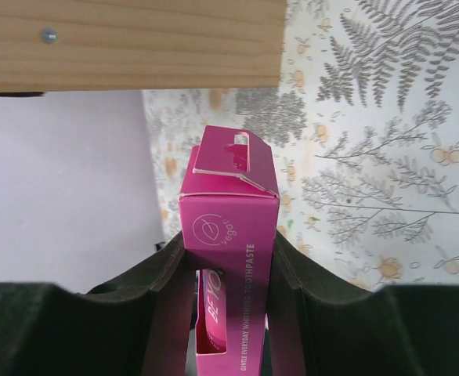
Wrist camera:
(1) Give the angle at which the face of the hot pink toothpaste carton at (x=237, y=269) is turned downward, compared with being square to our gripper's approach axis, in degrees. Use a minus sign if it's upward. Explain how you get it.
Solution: Normal (right, down, forward): [-0.07, 0.53, -0.84]
Fingers: [0.01, -0.76, 0.65]
Result: -17
